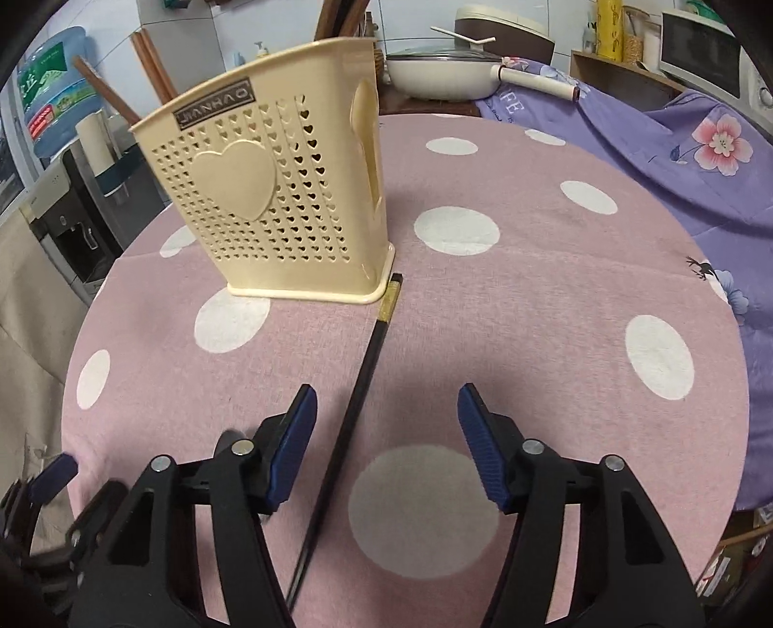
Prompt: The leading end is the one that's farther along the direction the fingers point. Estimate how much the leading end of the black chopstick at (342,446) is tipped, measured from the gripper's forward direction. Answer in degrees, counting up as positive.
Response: 39

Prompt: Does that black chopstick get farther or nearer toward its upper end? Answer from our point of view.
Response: farther

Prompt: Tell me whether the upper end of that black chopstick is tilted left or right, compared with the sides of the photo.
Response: right

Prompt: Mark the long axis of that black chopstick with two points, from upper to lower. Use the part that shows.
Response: (398,273) and (287,612)

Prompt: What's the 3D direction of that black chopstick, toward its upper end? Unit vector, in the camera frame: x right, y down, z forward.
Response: x=0.26, y=-0.79, z=0.56

